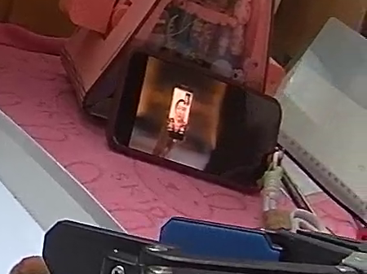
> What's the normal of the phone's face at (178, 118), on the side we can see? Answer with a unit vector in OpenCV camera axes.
[0.47, 0.03, -0.88]
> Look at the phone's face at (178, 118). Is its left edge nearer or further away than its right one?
Nearer.
